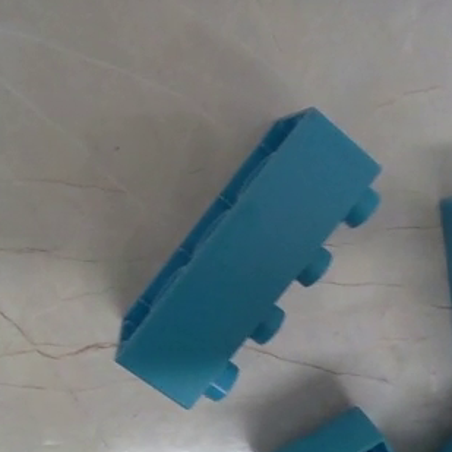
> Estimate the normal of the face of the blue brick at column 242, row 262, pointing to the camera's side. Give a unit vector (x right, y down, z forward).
x=0.12, y=0.10, z=-0.99
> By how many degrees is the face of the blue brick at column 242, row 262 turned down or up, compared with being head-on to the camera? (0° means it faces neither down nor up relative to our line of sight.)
9° down
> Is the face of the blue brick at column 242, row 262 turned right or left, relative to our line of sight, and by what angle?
8° right
